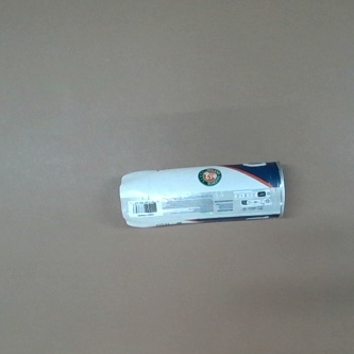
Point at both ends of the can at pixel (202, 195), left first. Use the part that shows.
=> (120, 202) and (284, 188)
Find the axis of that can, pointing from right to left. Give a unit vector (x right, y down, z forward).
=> x=-0.99, y=0.09, z=0.09
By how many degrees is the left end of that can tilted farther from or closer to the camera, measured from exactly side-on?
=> Farther by 2°
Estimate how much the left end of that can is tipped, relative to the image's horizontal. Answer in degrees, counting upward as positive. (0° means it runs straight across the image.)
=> -5
